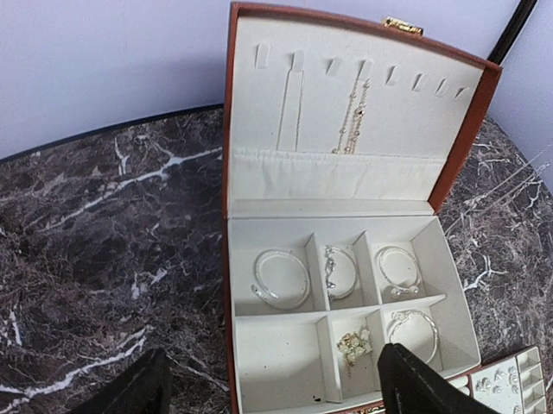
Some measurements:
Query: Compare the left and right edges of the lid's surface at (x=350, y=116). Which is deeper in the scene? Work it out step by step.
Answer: Normal (right, down, forward): x=0.16, y=0.66, z=-0.74
Result: right
